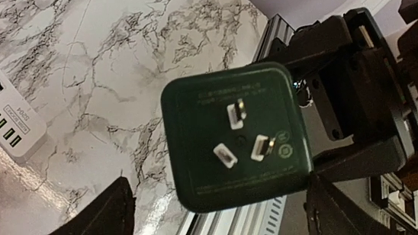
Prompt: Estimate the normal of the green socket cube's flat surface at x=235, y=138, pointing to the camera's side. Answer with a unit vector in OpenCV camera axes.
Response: (-0.03, -0.10, -1.00)

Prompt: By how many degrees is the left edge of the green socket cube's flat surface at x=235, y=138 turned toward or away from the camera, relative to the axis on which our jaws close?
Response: 1° toward the camera

